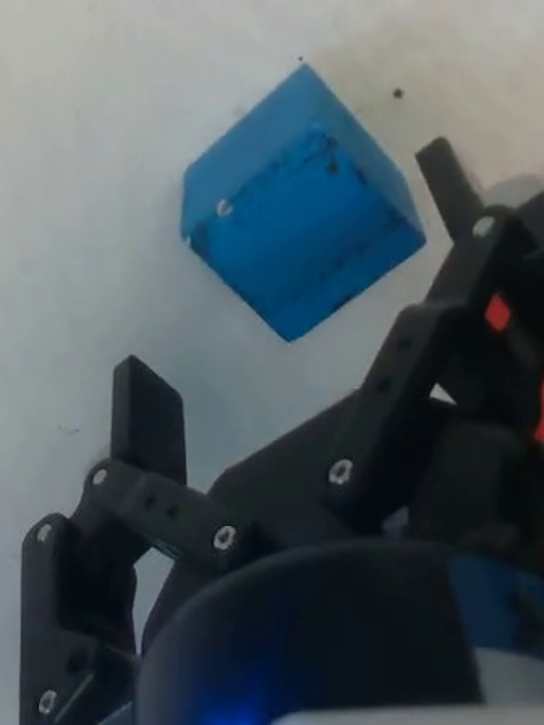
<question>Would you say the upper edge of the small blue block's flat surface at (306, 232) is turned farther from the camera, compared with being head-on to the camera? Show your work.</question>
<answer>Normal (right, down, forward): x=0.05, y=0.51, z=-0.86
Result: no</answer>
